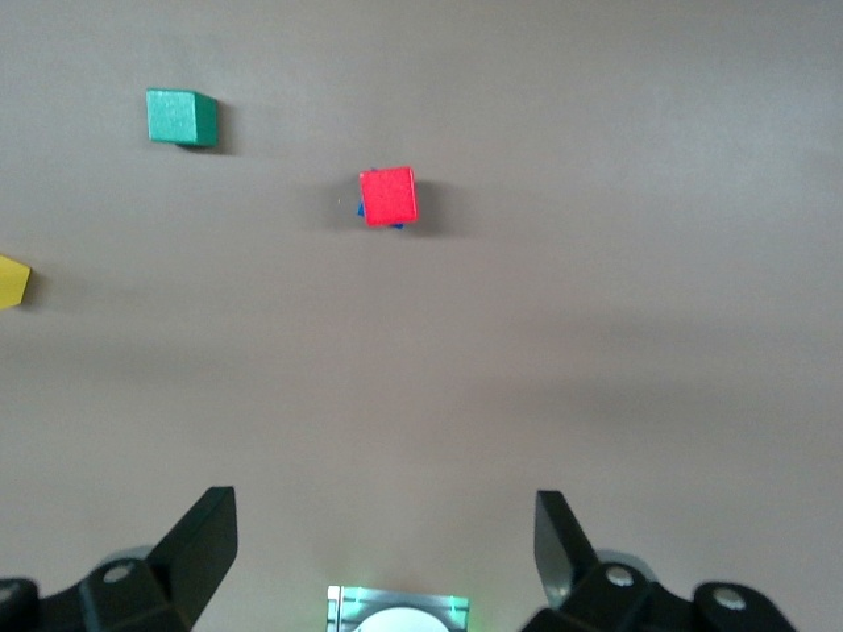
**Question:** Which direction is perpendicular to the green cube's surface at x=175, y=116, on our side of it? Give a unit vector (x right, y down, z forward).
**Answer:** (-0.01, 0.22, -0.97)

